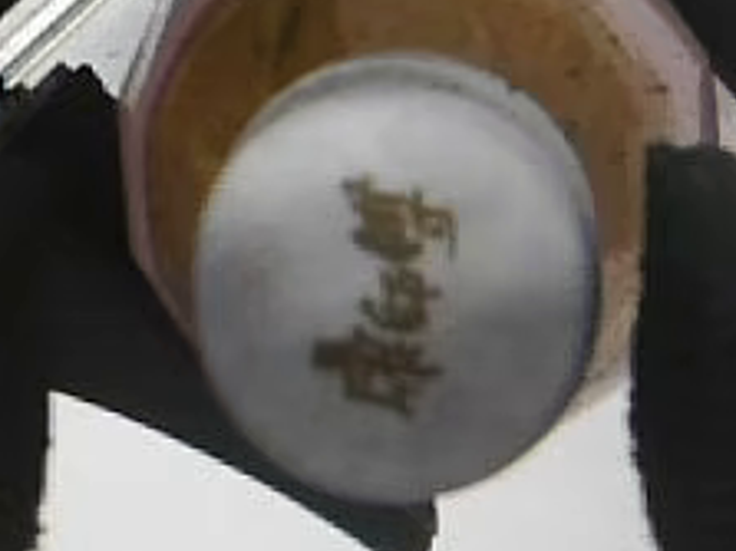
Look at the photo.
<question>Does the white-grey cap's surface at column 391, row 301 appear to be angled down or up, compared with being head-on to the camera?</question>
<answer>down</answer>
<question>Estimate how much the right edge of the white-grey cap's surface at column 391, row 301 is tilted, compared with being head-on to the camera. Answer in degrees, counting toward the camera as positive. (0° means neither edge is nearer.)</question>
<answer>3</answer>
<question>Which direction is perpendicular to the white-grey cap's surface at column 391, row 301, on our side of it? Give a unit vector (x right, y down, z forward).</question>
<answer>(-0.06, 0.19, -0.98)</answer>
